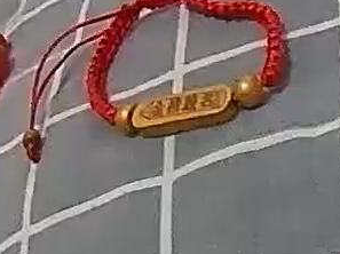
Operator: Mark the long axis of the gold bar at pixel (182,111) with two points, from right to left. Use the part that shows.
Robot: (235,101) and (130,122)
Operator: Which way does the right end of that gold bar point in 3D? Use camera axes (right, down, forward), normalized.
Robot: [0.86, -0.14, -0.49]
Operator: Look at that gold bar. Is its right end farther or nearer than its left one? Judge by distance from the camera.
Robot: Nearer
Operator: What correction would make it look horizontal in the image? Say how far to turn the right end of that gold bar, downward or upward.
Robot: Turn it 11 deg downward
